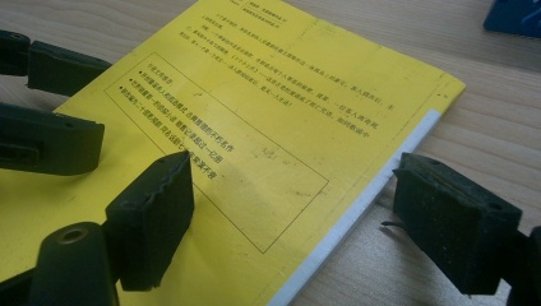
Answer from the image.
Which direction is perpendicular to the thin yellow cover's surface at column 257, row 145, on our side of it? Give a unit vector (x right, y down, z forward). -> (-0.14, -0.48, -0.87)
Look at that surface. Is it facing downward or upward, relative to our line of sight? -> Up
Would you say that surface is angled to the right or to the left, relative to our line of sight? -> Left
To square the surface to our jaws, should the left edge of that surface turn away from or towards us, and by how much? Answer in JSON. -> {"turn": "towards", "degrees": 9}
